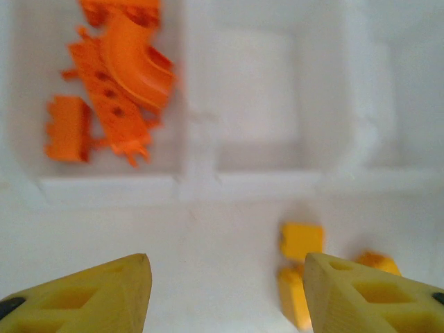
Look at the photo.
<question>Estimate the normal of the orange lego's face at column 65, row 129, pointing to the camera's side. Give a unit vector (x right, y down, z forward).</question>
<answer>(0.15, -0.06, -0.99)</answer>
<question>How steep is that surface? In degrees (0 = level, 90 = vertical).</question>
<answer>4 deg</answer>
